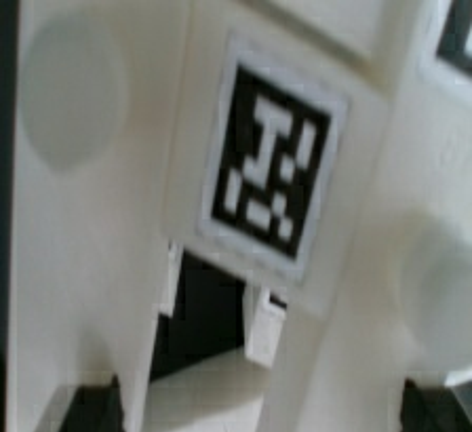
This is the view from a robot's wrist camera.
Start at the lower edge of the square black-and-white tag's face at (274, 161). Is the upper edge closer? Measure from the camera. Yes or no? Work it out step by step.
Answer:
Normal (right, down, forward): [-0.03, 0.35, -0.94]
Result: Yes.
